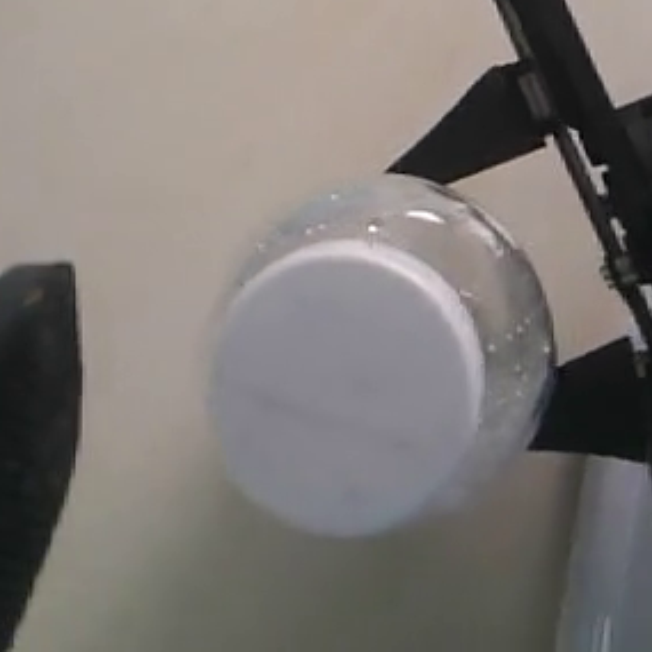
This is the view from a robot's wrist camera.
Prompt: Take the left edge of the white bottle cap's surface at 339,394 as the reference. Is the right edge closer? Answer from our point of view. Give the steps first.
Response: Normal (right, down, forward): (-0.21, 0.07, -0.97)
Result: yes

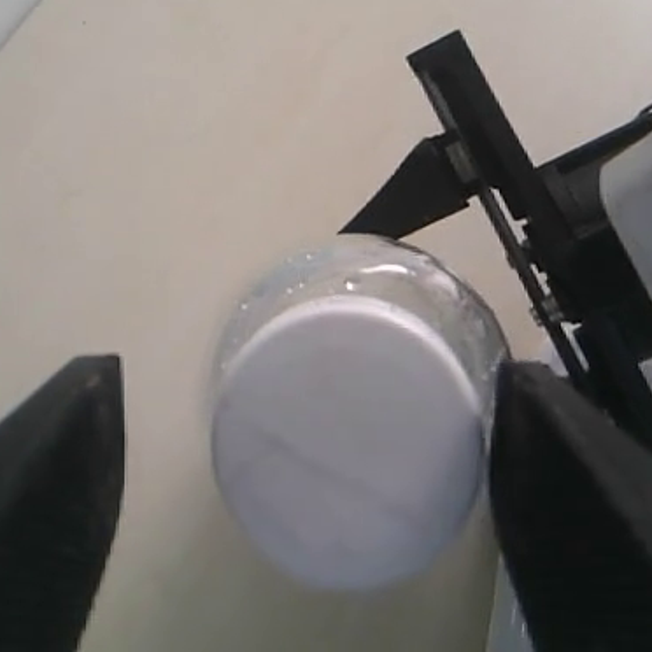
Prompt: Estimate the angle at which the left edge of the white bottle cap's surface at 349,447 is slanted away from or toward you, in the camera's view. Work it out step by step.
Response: Normal (right, down, forward): (-0.12, 0.10, -0.99)
Result: 5 degrees away from me

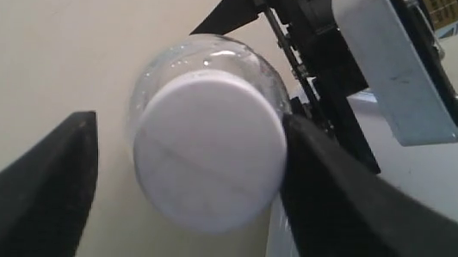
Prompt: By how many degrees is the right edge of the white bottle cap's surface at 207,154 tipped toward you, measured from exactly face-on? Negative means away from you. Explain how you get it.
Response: Normal (right, down, forward): (0.07, 0.25, -0.97)
Result: -1

